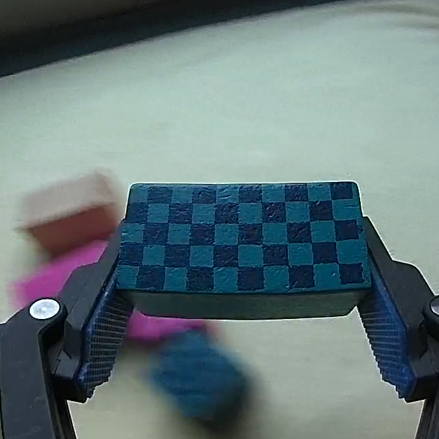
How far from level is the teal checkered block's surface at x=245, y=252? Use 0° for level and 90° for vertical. 15 deg
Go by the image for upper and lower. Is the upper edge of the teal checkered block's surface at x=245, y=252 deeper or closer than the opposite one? Deeper
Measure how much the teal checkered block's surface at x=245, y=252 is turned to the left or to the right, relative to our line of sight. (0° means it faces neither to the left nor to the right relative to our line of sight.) To the left by 2 deg
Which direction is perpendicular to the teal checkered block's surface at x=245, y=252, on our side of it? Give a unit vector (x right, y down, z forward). (-0.08, -0.43, -0.90)
